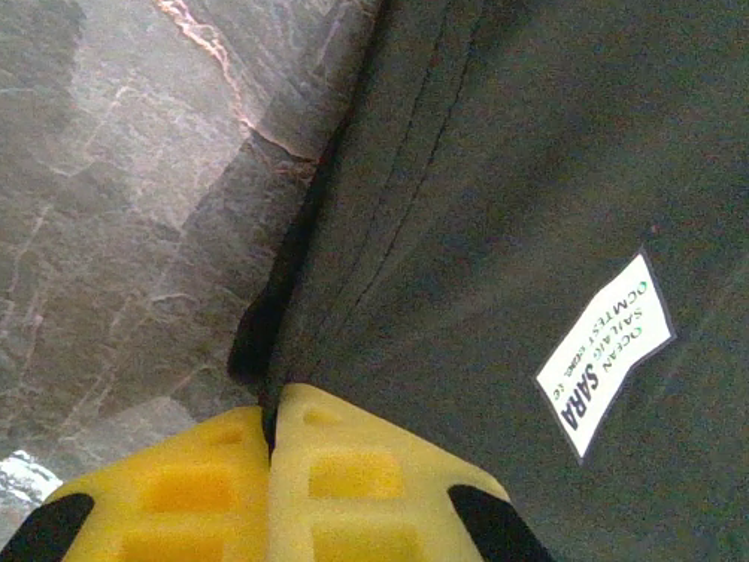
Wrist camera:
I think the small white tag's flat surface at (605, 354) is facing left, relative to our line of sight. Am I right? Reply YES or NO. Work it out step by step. Normal (right, down, forward): x=0.63, y=0.29, z=-0.72
Result: NO
